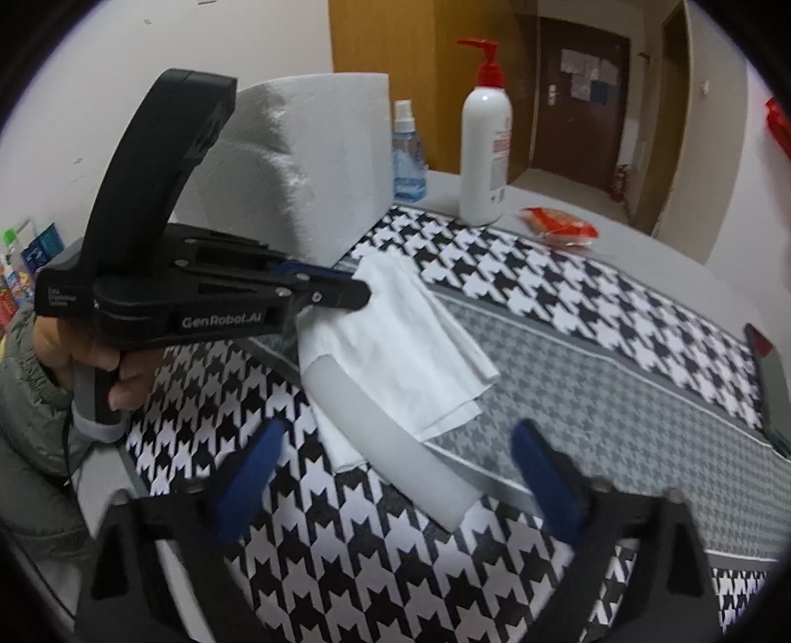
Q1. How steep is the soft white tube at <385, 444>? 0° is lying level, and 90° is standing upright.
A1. 2°.

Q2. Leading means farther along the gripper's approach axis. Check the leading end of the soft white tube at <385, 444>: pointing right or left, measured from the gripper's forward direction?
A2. Left.

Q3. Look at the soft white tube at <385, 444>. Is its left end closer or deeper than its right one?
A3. Deeper.

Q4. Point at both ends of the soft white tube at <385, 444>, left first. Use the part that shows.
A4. <309, 365> and <467, 518>

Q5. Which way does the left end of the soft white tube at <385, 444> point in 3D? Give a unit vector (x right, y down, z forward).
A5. [-0.69, -0.51, 0.52]

